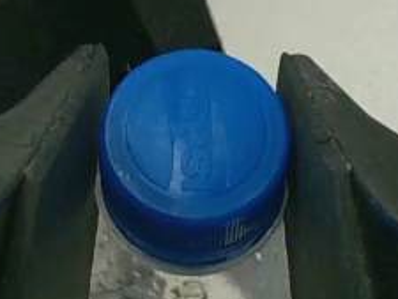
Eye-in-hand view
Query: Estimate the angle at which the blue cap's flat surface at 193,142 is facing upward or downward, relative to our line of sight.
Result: 26° up
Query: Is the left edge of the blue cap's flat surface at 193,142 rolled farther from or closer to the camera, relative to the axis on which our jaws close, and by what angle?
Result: 0°
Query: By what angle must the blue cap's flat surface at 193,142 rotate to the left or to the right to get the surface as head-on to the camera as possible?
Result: turn it 1° right
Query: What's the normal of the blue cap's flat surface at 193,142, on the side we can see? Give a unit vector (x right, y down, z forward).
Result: x=-0.01, y=-0.43, z=-0.90
